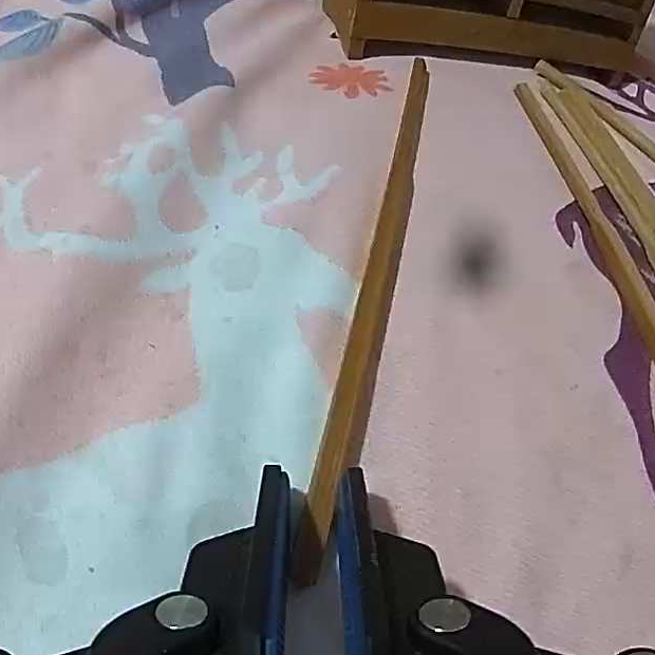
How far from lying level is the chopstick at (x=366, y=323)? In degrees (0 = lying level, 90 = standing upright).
0 degrees.

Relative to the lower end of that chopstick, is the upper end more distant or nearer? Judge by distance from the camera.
More distant.

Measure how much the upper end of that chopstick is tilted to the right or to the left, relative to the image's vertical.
13 degrees to the right.

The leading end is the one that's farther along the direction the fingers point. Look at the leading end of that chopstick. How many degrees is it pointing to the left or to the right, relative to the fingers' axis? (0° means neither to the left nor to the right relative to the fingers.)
16 degrees to the right.

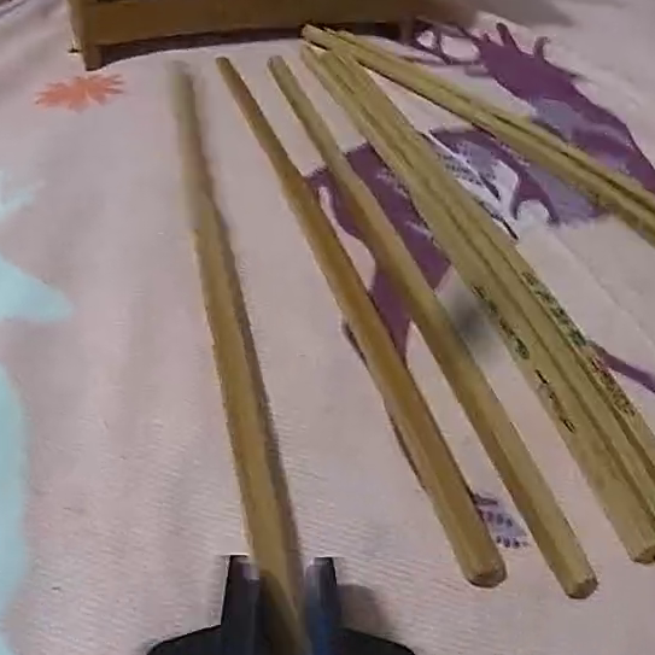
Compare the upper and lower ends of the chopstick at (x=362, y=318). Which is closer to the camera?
The lower end.

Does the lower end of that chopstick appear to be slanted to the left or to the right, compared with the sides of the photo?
To the right.

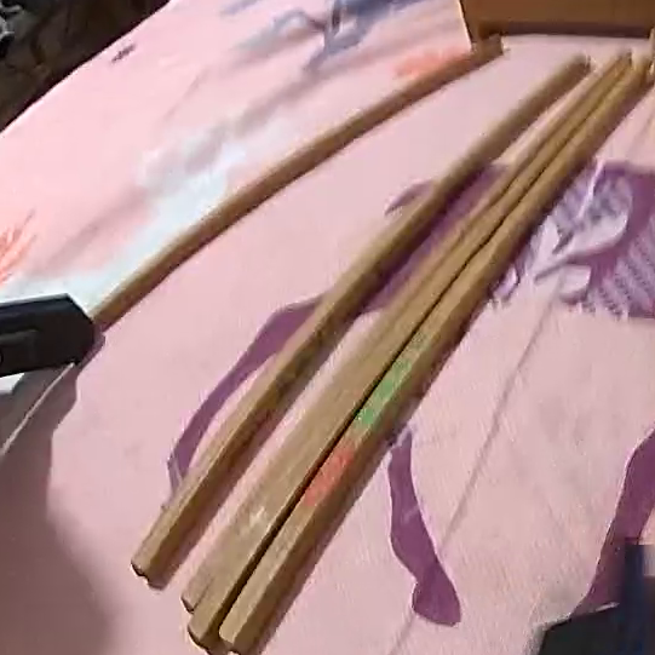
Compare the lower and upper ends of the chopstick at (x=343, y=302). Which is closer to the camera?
The lower end.

